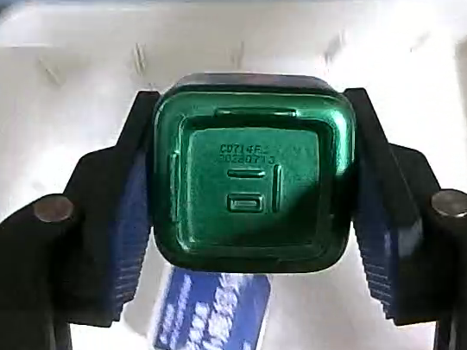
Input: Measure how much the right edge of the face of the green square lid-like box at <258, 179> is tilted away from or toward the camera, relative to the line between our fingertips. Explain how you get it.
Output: Normal (right, down, forward): [-0.03, 0.25, -0.97]
Line between the fingertips: [1.00, 0.01, -0.01]
Result: toward by 1 degree
